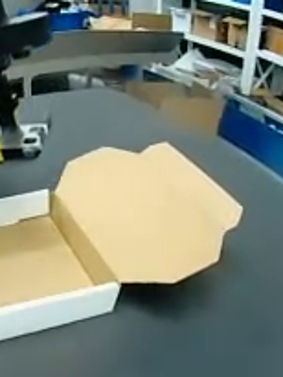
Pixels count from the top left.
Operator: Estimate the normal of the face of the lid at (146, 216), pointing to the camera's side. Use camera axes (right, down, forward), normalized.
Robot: [-0.08, -0.78, -0.62]
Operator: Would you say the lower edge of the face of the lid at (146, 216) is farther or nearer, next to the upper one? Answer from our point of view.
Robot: nearer
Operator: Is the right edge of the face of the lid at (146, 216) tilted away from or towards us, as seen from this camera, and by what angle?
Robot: towards us by 6°
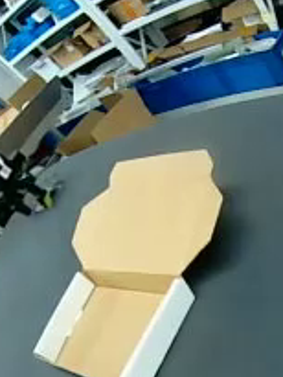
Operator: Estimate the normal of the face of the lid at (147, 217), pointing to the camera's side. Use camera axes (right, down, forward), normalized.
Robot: [-0.65, -0.47, -0.60]
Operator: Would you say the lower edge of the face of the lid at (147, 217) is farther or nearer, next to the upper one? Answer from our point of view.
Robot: nearer
